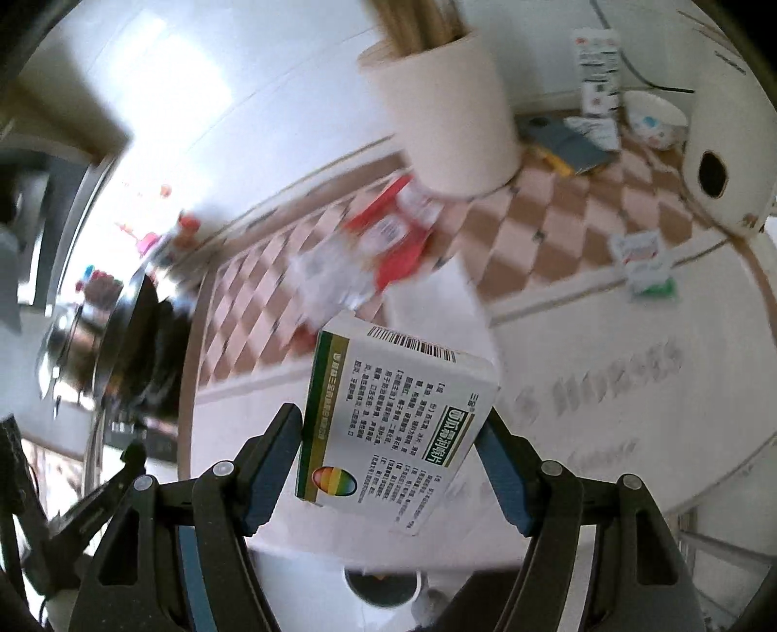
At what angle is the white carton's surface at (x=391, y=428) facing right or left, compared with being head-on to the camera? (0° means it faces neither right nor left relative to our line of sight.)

8° left

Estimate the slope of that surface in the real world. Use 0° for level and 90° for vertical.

38°

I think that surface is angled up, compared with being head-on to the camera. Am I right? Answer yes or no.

No

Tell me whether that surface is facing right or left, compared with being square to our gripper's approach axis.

Left

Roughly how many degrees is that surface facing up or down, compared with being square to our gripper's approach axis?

3° up

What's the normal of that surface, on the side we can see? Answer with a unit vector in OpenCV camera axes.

[-0.13, 0.15, -0.98]

